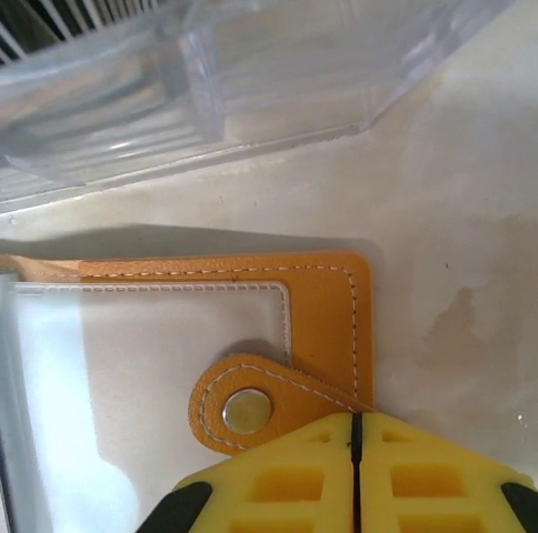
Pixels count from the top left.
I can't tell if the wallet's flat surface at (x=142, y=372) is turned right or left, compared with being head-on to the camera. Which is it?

Left.

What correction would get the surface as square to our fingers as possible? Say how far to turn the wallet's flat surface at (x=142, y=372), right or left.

Turn it 2 degrees right.

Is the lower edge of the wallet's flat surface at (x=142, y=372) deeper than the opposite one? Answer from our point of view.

Yep.

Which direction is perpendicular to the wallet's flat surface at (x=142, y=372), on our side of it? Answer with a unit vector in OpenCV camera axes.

(-0.23, 0.15, -0.96)

